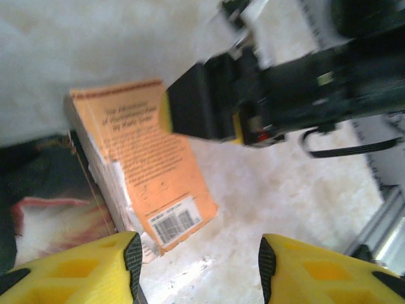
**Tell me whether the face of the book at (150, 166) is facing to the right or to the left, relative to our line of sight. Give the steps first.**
Normal (right, down, forward): x=0.57, y=-0.23, z=-0.79
Result: Right.

